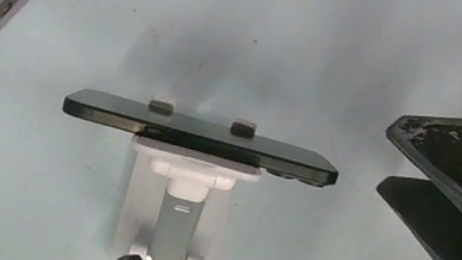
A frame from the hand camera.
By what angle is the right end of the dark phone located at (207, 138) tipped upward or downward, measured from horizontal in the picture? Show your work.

Ends: right (337, 176); left (65, 97)
Result: Down by 16°

